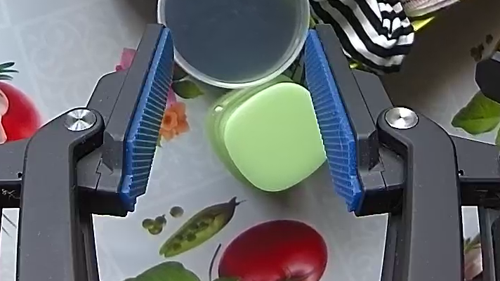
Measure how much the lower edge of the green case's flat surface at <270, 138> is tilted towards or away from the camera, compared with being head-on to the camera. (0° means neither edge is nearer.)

Away by 9 degrees.

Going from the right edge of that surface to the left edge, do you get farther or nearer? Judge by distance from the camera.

Nearer.

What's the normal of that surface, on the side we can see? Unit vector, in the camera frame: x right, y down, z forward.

x=0.20, y=0.16, z=-0.97

